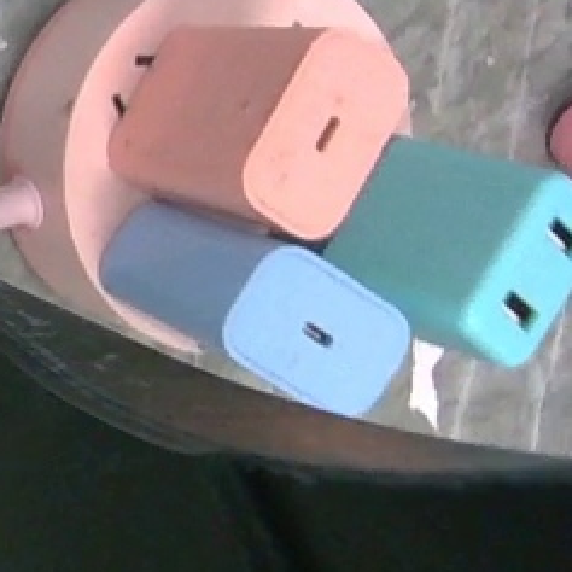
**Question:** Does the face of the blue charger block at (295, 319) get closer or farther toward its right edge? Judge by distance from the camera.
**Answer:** farther

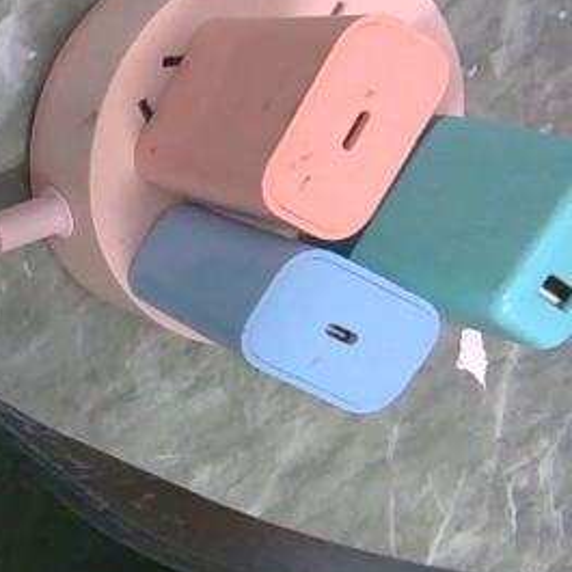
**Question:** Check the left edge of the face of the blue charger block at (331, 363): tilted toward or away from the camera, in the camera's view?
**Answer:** toward

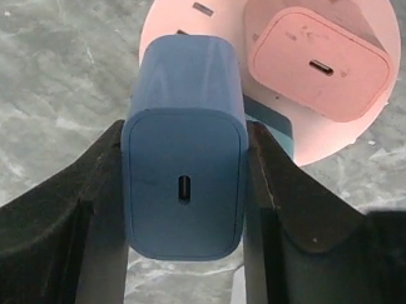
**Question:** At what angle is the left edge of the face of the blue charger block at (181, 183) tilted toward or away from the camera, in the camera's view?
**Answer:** away by 4 deg

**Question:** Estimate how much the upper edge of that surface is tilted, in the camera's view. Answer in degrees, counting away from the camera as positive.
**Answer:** -34

